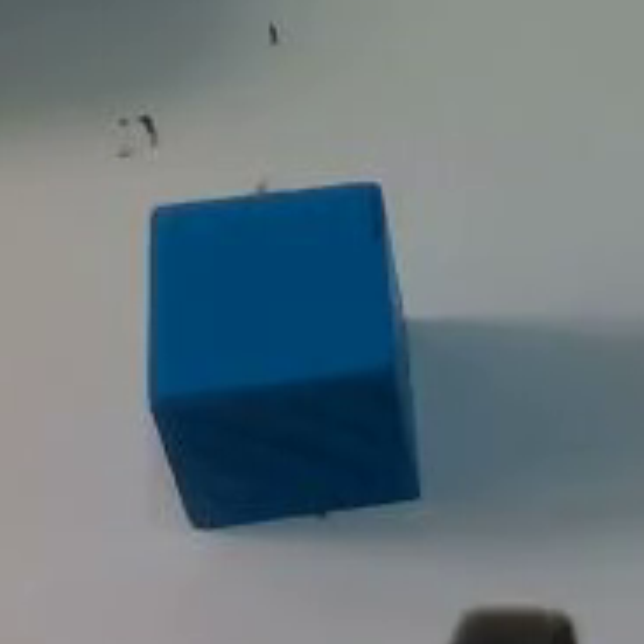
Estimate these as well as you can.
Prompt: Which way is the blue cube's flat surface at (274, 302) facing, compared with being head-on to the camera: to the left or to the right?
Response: to the left

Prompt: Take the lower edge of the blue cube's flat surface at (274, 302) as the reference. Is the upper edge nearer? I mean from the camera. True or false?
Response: false

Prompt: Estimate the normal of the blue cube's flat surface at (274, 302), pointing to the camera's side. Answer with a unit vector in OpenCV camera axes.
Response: (-0.15, -0.61, -0.78)

